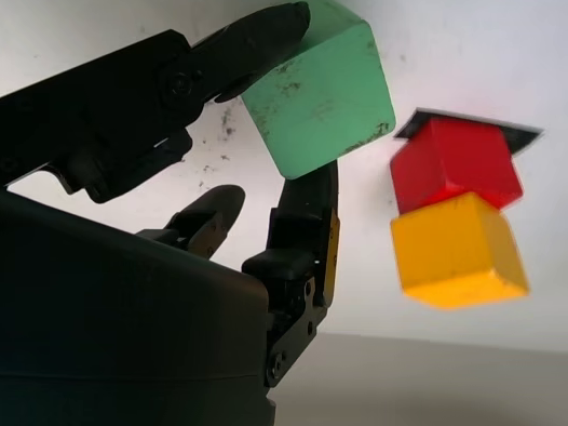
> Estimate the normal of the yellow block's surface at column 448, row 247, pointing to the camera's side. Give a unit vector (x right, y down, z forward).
x=-0.72, y=-0.28, z=-0.63
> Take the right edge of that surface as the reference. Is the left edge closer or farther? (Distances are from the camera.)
Farther.
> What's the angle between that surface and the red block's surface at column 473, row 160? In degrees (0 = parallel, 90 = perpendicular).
63 degrees.
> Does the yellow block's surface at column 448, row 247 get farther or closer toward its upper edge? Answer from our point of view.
Farther.
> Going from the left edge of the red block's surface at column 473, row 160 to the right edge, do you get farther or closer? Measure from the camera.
Farther.
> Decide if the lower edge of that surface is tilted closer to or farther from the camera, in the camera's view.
Closer.
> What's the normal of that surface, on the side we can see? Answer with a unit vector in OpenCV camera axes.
x=0.29, y=-0.44, z=-0.85
